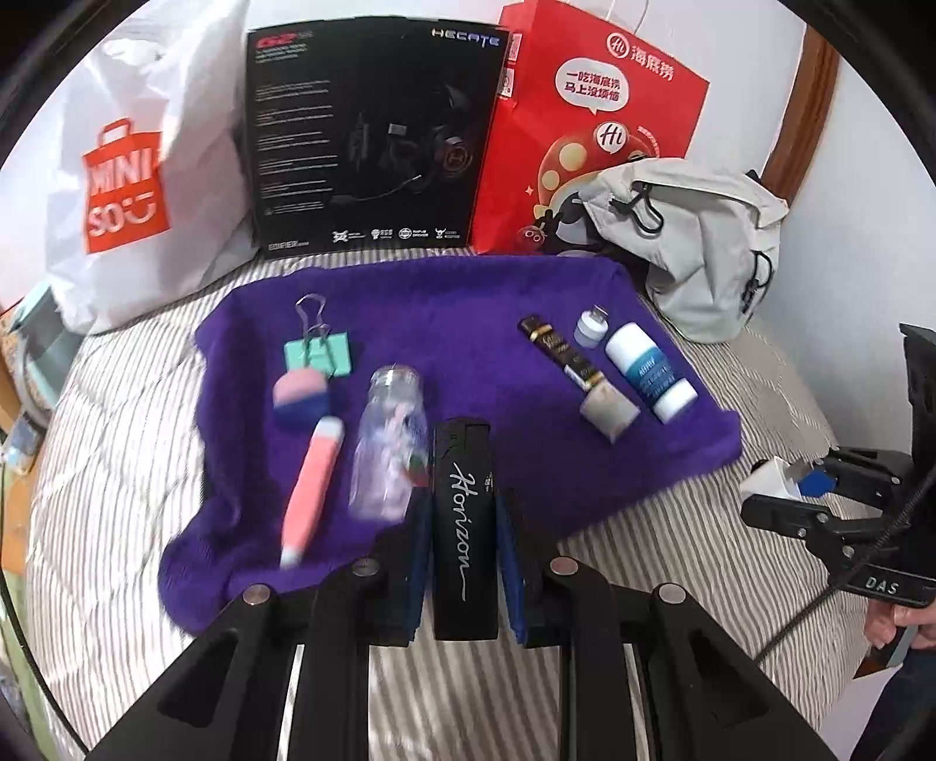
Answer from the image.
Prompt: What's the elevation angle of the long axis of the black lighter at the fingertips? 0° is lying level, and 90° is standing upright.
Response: 5 degrees

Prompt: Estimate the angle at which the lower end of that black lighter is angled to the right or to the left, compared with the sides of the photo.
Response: to the right by 1 degree

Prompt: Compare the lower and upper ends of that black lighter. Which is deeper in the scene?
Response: the upper end

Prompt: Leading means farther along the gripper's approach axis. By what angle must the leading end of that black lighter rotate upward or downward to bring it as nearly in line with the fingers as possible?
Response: turn it downward by 46 degrees

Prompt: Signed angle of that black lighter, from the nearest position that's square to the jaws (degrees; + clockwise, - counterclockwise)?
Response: -1

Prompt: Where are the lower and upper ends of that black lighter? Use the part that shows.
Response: 465,640 and 463,418

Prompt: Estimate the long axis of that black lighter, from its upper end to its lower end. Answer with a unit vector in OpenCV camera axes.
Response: (0.02, 0.84, -0.54)

